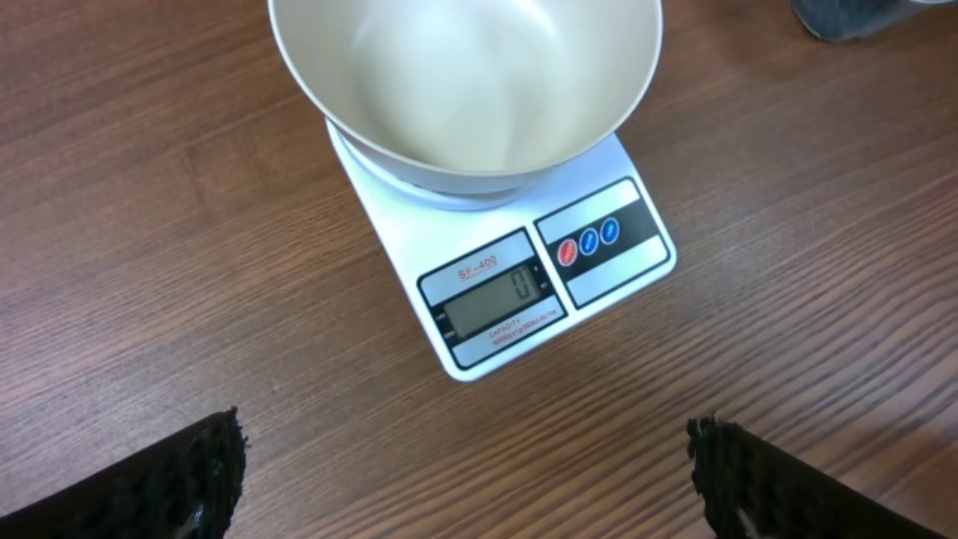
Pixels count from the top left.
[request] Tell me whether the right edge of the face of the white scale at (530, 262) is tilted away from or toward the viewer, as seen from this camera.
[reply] away from the viewer
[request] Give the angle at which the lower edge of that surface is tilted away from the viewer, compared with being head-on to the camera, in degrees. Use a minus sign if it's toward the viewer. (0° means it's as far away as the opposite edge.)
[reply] -8
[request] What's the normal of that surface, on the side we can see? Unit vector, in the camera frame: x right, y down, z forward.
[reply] [0.16, -0.11, -0.98]
